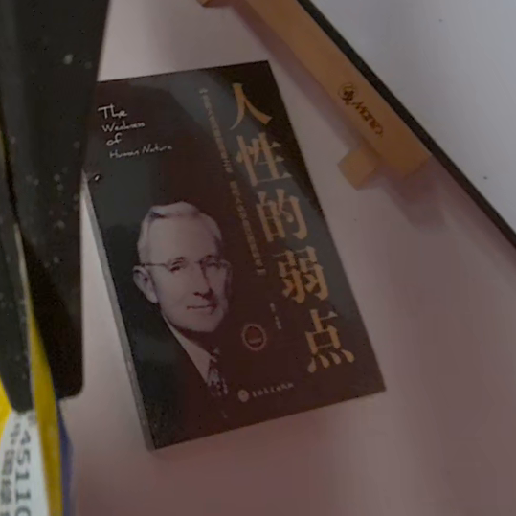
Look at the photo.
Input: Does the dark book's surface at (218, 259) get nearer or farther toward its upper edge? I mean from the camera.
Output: farther
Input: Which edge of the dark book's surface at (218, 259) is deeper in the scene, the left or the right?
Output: right
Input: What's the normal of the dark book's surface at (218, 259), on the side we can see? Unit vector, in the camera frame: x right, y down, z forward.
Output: (0.46, -0.30, -0.84)
